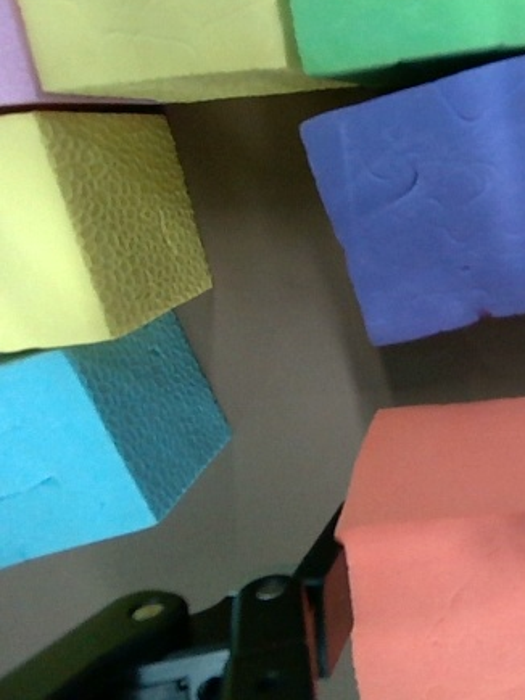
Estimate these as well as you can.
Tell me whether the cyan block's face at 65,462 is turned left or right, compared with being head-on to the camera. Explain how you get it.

Normal (right, down, forward): x=-0.38, y=0.31, z=-0.87
Result: left

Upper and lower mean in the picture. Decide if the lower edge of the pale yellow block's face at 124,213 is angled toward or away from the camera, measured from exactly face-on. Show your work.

Normal (right, down, forward): x=0.90, y=-0.11, z=-0.41
Result: toward

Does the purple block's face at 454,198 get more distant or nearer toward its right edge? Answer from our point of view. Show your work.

Normal (right, down, forward): x=-0.43, y=0.36, z=-0.83
Result: nearer

